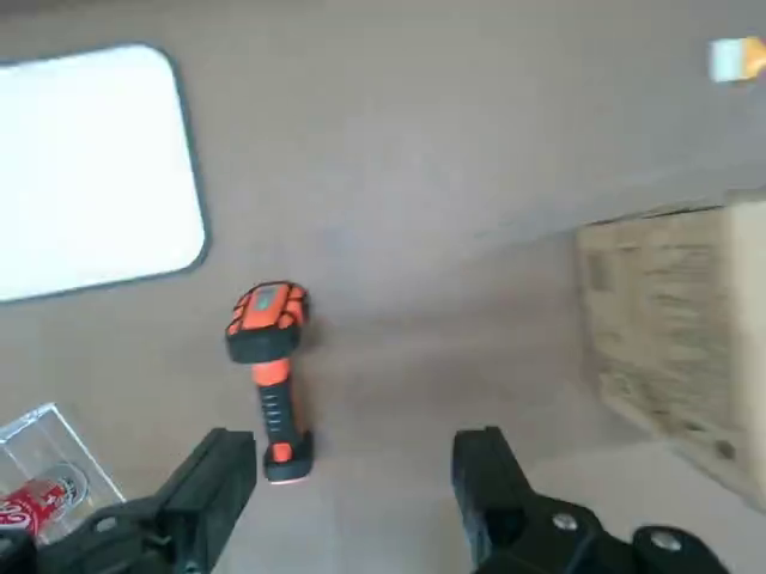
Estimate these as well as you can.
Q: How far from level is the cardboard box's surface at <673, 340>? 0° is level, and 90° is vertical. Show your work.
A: Normal (right, down, forward): x=-0.98, y=0.18, z=0.02
Up: x=0.00, y=0.07, z=-1.00
Result: 90°.
